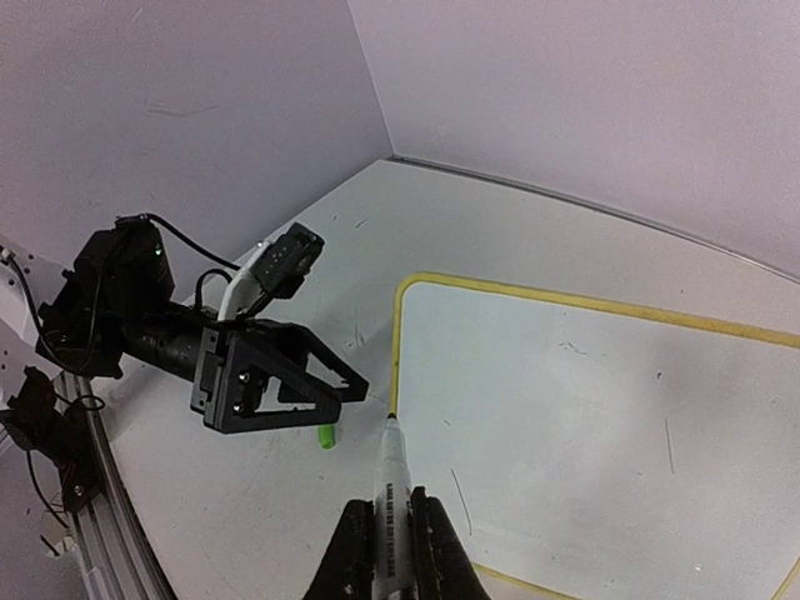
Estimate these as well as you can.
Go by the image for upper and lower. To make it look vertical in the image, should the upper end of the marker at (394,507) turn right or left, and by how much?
Turn it left by 1°.
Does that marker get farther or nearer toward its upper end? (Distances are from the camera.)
Farther.
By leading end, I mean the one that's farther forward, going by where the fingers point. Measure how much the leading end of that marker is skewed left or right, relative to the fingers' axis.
Right by 1°.
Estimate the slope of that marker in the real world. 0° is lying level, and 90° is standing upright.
30°.
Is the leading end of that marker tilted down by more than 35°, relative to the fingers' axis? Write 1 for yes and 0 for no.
0
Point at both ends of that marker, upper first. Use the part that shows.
(395,414) and (393,599)
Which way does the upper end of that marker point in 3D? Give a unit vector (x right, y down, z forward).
(0.00, -0.21, 0.98)
